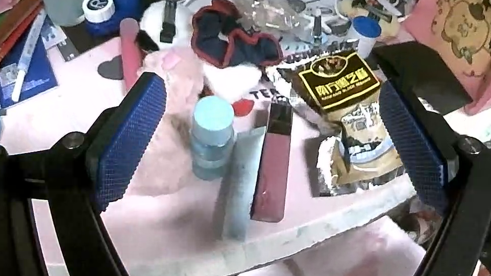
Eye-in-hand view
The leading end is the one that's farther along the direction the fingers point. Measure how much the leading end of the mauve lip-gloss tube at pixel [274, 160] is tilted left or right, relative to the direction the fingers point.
8 deg right
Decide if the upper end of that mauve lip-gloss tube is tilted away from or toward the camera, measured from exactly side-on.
Away
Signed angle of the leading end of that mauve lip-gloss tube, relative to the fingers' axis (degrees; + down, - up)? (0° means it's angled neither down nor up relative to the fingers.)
-21
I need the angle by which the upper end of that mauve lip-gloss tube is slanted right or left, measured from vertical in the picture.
7 deg right
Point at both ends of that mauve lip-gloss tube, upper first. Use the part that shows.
[282, 98] and [266, 222]
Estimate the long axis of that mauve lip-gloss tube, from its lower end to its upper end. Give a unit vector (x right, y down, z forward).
x=0.17, y=-0.87, z=0.46
